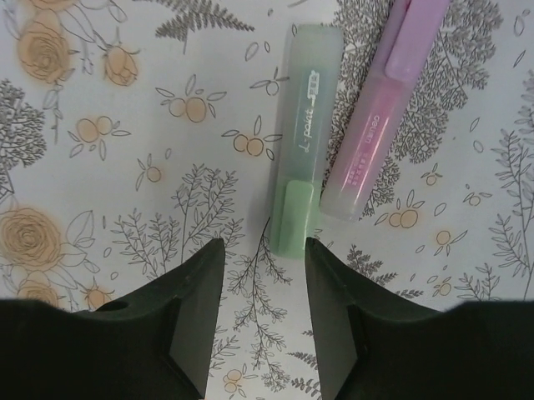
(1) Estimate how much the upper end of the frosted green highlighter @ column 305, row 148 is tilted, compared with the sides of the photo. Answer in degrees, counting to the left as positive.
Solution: -7
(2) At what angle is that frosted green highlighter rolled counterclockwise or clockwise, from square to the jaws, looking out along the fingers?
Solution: 9 degrees clockwise
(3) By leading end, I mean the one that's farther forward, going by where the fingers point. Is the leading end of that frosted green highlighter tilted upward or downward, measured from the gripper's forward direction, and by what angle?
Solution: 47 degrees upward
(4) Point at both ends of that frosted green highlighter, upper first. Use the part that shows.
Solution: column 319, row 25 and column 291, row 258
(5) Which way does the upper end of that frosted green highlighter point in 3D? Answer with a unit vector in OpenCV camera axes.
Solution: x=0.11, y=-0.99, z=-0.11
